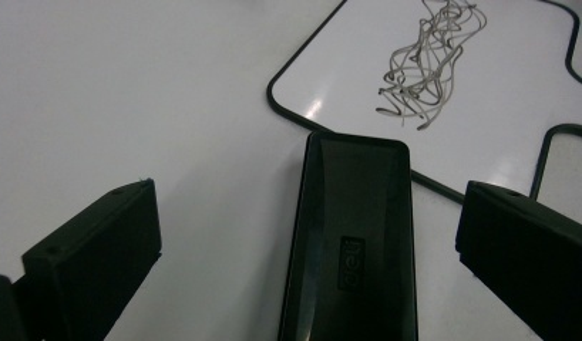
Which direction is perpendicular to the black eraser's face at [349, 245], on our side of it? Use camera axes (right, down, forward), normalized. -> x=0.00, y=-0.47, z=-0.88
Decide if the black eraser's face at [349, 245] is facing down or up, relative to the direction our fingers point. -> Up
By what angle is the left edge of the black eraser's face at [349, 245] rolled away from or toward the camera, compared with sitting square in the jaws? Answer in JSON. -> {"direction": "away", "degrees": 2}
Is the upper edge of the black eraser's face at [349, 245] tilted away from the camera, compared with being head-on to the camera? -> Yes
